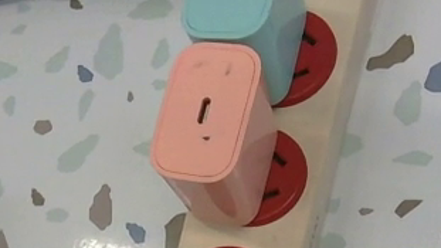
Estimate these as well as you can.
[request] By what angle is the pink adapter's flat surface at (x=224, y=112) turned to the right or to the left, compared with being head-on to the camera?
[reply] To the left by 14 deg.
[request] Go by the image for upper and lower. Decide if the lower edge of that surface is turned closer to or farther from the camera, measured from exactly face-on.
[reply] Closer to the camera.
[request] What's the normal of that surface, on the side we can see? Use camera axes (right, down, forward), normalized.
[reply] (-0.22, -0.45, -0.86)
